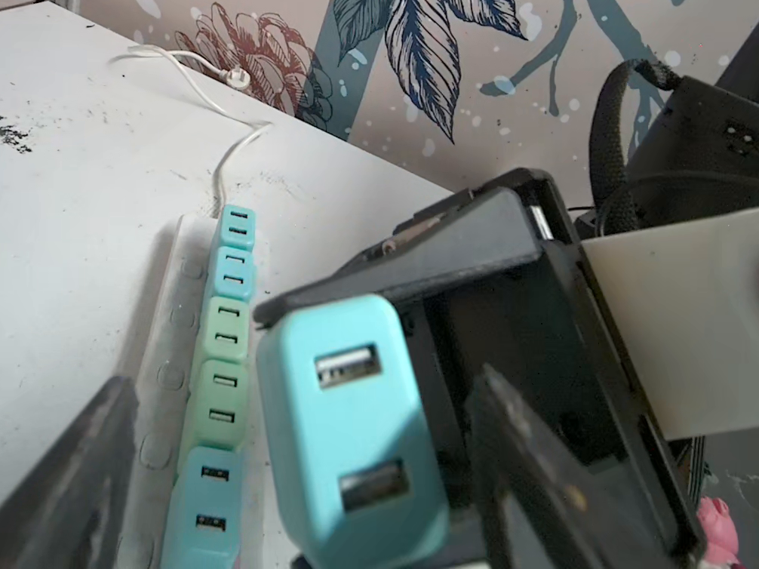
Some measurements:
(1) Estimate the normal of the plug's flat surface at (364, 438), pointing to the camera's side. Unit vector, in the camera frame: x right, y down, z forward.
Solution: x=0.24, y=-0.17, z=-0.95
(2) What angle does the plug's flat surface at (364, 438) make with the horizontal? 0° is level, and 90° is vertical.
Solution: 37°.
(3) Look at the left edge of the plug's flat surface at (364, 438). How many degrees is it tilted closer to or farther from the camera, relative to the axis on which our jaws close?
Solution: 6° closer.
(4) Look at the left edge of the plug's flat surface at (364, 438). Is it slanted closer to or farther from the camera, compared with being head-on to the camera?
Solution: Closer.
